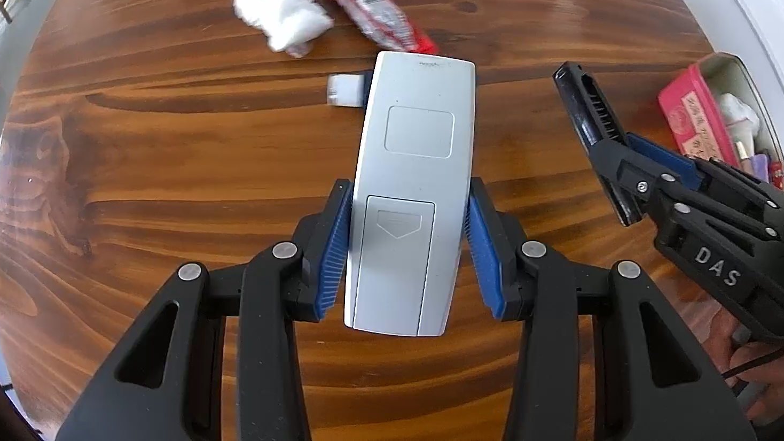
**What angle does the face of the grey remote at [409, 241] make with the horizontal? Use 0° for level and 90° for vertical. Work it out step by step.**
Normal (right, down, forward): [-0.04, 0.16, -0.99]
Up: [0.08, -0.15, -0.99]
Result: 19°

